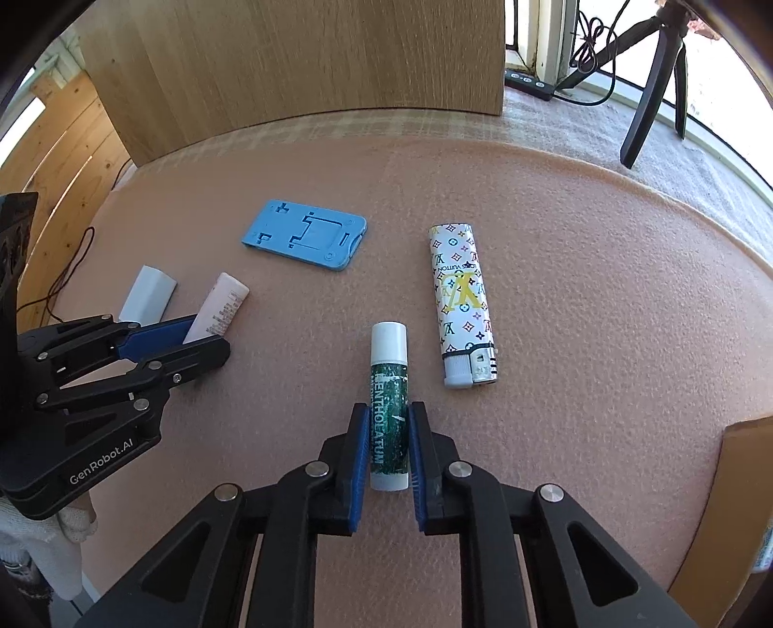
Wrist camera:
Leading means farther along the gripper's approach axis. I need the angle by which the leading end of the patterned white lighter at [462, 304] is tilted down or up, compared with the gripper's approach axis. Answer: Up by 57°.
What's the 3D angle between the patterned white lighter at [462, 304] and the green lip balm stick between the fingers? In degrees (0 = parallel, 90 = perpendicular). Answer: 2°.
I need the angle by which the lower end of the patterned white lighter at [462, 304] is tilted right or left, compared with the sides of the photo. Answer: Right by 8°.
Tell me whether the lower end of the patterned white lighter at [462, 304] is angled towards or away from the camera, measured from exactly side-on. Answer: Towards the camera.
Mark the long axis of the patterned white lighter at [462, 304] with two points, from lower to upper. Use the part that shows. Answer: [472, 387] and [448, 223]
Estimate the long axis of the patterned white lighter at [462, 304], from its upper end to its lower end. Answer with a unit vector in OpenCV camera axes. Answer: x=0.04, y=0.92, z=-0.38
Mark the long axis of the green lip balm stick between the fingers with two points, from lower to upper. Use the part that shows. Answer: [389, 492] and [387, 321]
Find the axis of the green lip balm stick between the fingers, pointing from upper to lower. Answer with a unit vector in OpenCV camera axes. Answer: x=0.01, y=0.92, z=-0.39
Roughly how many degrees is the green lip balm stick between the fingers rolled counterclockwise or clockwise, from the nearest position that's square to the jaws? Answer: Counterclockwise by 1°.
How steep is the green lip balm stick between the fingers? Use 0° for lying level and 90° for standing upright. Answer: 0°.
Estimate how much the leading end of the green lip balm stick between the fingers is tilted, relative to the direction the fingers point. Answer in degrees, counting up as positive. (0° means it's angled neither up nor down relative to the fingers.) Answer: 56
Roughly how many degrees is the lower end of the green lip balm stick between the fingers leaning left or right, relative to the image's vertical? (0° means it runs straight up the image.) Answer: Right by 1°.
